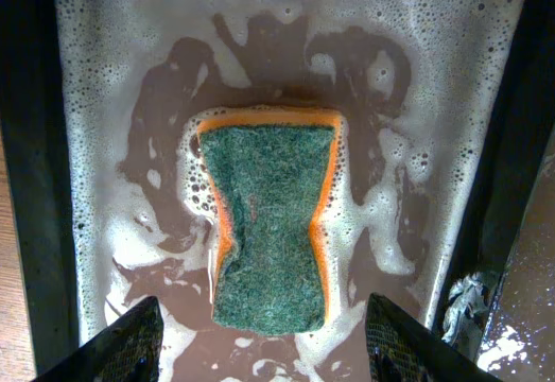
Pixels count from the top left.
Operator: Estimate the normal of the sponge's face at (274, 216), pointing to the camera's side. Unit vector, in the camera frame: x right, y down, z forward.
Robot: [-0.11, 0.31, -0.95]
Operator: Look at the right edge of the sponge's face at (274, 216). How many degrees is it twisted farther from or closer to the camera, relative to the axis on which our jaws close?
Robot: 8° closer
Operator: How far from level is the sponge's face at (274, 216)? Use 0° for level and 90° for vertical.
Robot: 2°
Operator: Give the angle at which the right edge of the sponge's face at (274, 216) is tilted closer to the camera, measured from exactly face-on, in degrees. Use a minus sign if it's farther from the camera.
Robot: 7
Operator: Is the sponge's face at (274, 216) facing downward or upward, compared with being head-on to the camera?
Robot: down
